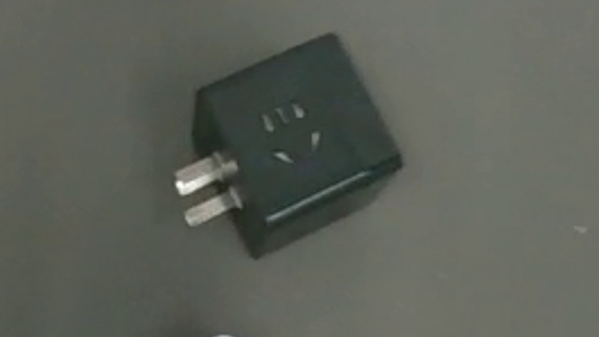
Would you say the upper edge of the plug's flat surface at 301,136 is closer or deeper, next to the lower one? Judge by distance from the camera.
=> Deeper
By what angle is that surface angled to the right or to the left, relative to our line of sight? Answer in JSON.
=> {"direction": "right", "degrees": 9}
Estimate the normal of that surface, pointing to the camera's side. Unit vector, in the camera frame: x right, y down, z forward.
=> x=0.14, y=-0.30, z=-0.94
